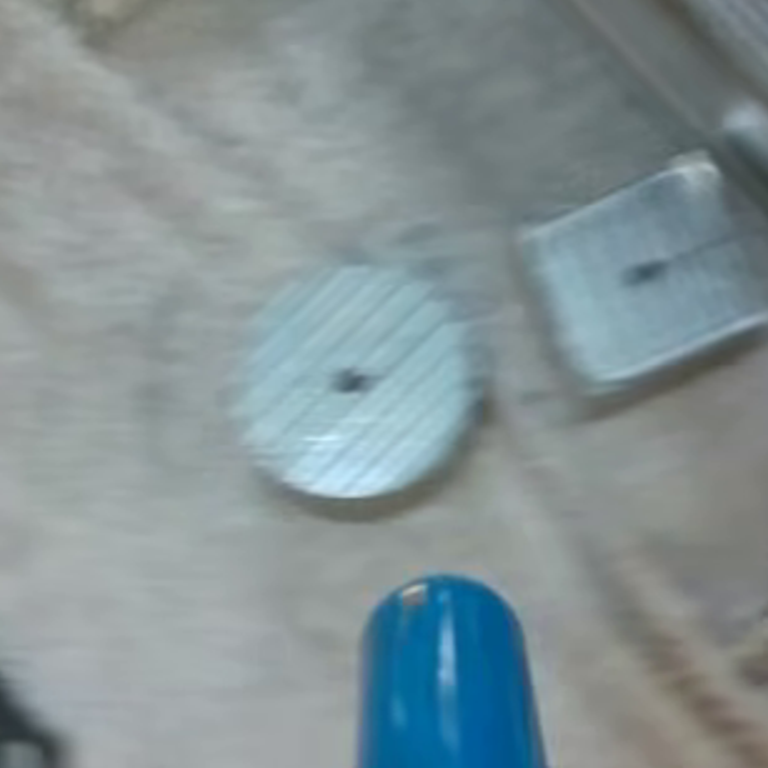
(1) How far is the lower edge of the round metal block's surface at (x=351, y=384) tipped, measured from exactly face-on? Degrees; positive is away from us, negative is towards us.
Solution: -15
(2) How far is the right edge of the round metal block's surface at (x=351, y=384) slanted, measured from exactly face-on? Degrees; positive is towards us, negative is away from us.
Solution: 7
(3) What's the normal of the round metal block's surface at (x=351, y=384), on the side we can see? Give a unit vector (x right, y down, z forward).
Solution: [-0.10, -0.26, -0.96]
